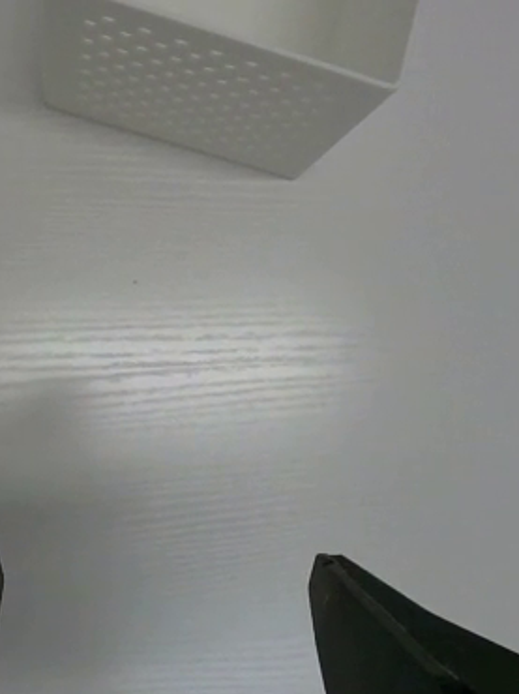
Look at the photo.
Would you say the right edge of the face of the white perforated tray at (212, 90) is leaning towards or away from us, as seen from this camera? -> Towards.
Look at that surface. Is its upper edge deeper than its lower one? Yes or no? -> No.
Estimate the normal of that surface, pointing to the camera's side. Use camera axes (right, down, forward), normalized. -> (-0.21, 0.97, -0.13)
